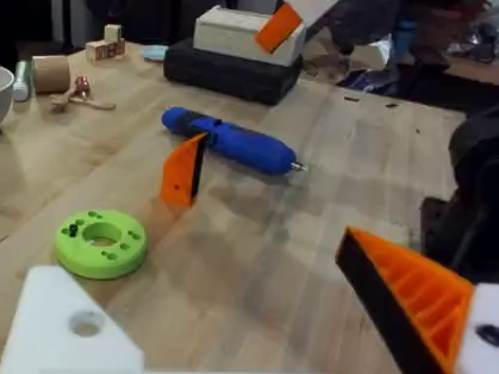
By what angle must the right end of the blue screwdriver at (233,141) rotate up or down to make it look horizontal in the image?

Turn it 23° up.

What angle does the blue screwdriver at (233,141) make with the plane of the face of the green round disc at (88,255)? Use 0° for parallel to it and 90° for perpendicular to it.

1°.

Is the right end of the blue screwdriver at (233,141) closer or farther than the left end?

Closer.

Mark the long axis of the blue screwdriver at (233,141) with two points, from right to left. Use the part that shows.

(305,171) and (164,111)

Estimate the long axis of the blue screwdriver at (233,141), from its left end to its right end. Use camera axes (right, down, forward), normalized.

[0.83, 0.42, -0.38]

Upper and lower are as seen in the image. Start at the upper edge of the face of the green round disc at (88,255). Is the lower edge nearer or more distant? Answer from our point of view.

Nearer.

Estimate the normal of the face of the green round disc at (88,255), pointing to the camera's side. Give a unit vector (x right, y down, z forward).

[0.20, -0.83, -0.51]

